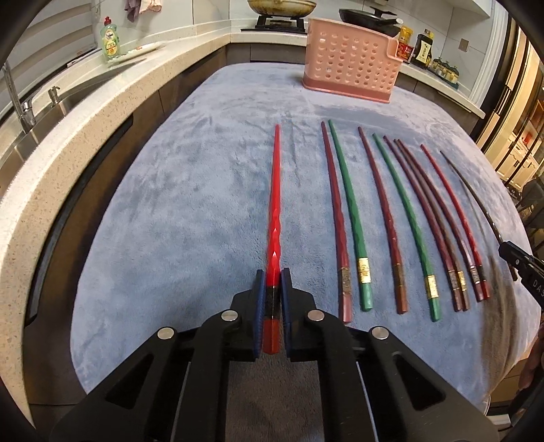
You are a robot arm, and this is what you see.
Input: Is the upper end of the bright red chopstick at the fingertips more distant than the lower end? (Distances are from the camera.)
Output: yes
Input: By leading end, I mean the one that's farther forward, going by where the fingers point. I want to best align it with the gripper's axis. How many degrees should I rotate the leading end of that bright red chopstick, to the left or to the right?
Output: turn it 2° left
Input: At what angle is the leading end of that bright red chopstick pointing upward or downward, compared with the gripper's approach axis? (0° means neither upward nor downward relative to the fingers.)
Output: 37° up
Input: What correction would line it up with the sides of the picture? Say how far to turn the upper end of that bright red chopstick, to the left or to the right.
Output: turn it 2° left
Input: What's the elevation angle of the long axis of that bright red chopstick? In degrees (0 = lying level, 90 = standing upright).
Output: 5°
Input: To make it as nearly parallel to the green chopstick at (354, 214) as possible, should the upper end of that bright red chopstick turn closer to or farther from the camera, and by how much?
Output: turn it 4° closer to the camera
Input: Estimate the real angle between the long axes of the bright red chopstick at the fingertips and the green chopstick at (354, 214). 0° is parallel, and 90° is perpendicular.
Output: 4°
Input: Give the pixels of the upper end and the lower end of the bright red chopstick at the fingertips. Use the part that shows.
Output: (277, 124) and (270, 354)
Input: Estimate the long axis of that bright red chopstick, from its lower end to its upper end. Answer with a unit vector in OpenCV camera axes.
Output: x=0.03, y=-0.79, z=0.61
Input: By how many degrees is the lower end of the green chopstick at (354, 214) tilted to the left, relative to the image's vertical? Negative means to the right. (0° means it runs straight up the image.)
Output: -11
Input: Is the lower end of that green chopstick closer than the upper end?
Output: yes
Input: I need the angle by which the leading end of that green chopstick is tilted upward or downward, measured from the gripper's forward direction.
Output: 41° up
